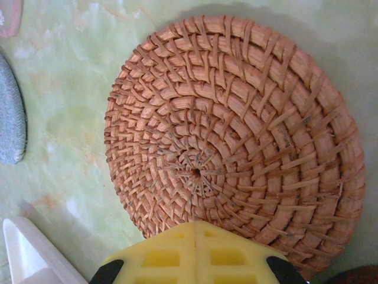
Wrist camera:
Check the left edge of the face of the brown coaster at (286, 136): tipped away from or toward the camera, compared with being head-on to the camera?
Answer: Away from the camera.
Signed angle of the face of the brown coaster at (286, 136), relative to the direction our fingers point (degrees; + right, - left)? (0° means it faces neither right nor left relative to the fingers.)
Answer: -35
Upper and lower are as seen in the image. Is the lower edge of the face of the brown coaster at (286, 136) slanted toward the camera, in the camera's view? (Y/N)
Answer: N
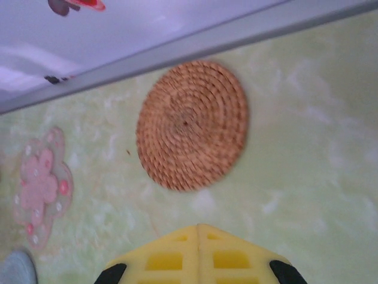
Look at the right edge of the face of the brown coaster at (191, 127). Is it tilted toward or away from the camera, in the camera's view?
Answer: Toward the camera.
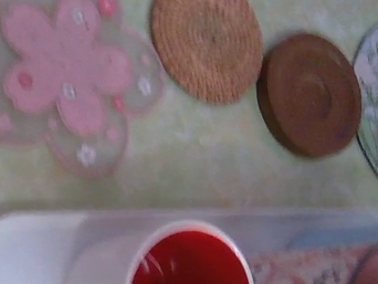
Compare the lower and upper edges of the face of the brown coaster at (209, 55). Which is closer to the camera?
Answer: The lower edge.
